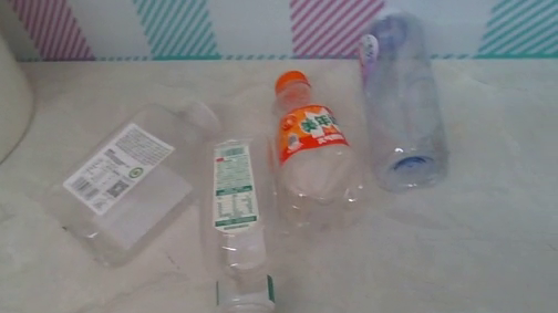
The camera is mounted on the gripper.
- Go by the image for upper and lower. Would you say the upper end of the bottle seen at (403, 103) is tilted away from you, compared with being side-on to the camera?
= Yes
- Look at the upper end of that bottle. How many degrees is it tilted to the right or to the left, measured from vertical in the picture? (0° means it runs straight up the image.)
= To the left by 9°
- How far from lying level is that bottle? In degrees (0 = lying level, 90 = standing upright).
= 4°
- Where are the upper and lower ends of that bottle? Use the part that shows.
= (388, 10) and (416, 188)
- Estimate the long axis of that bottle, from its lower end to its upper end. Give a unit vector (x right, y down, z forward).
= (-0.02, -0.79, 0.62)
